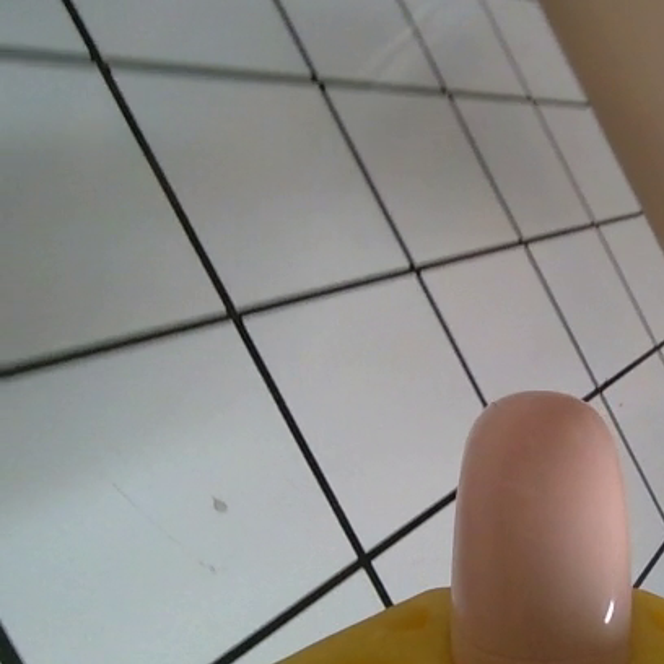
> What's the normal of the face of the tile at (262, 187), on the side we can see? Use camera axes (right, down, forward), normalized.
(0.52, -0.40, -0.75)
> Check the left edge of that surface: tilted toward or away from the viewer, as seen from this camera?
toward
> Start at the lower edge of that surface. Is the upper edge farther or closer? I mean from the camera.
farther
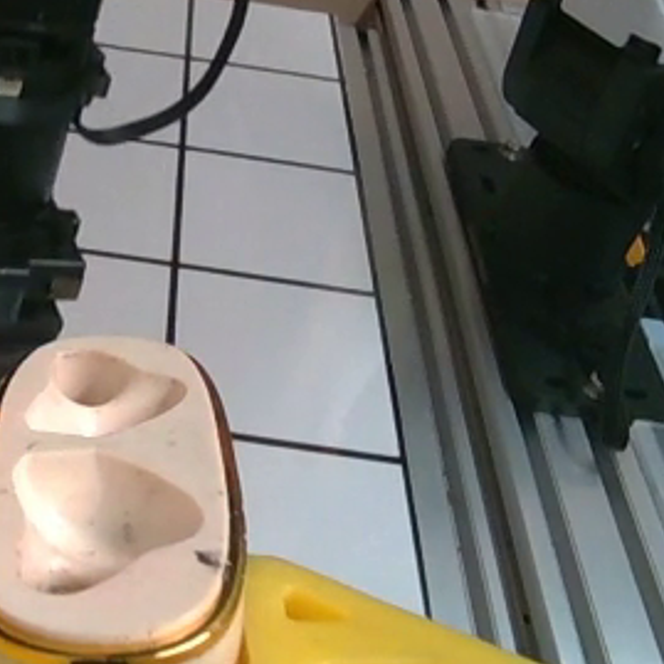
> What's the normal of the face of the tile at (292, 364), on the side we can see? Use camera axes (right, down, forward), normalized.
(0.27, -0.69, -0.67)
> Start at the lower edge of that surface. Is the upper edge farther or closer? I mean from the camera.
farther
